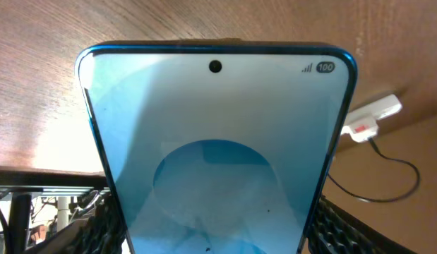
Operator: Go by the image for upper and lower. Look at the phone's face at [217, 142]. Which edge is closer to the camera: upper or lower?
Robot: The upper edge
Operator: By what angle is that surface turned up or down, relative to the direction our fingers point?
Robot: Down by 2 degrees
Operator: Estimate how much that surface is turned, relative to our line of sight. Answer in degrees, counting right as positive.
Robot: -1
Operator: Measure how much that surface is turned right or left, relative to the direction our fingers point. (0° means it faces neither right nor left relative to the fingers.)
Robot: Left by 1 degree
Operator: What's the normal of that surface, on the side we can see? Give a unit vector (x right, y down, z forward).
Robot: x=-0.01, y=0.47, z=-0.88
